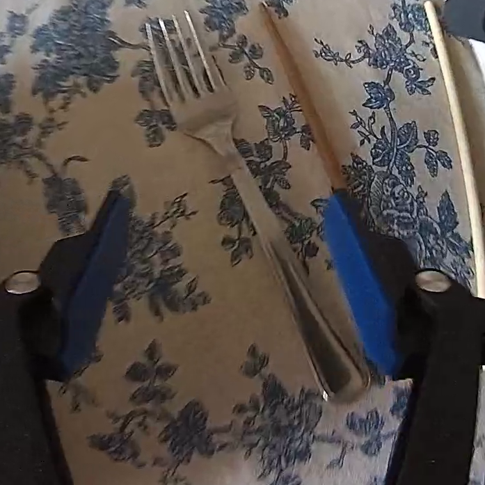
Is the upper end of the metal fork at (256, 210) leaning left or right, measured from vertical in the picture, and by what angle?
left by 27°

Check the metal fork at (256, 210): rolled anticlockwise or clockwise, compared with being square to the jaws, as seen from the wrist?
anticlockwise

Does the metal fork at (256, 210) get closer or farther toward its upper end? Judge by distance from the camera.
farther

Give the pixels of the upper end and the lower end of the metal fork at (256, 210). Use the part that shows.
(162, 16) and (353, 400)

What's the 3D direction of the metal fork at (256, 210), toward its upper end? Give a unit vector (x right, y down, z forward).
x=-0.42, y=-0.89, z=0.17

